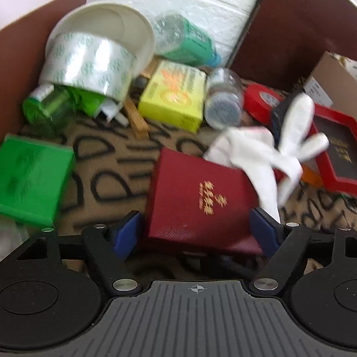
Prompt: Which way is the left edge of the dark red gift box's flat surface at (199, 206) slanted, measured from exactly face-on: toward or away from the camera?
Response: Toward the camera

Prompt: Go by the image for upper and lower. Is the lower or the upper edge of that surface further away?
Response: The upper edge

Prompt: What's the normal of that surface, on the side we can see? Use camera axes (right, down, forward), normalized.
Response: [0.34, -0.53, -0.78]

